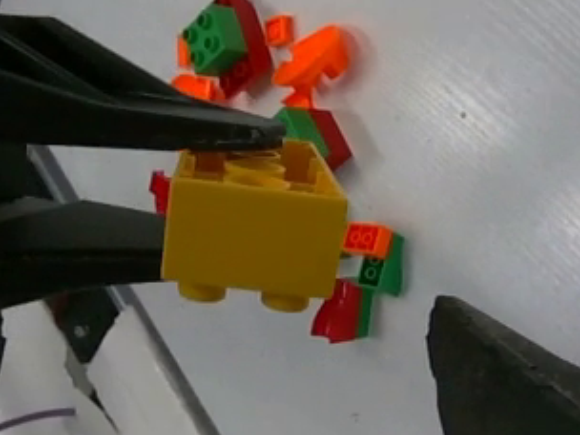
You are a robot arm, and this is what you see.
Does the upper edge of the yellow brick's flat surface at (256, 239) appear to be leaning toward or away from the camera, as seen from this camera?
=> Toward
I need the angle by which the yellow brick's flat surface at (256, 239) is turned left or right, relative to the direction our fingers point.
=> Right by 1°
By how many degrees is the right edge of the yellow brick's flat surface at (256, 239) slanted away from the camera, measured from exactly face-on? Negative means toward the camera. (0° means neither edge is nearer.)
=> 1
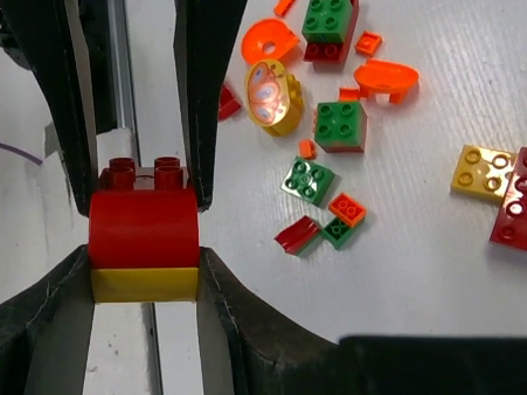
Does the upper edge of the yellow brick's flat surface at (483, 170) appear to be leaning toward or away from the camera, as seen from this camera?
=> Away
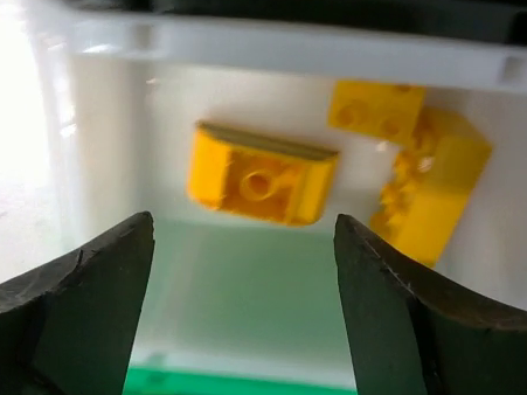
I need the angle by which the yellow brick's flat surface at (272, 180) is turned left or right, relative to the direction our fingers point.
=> 0°
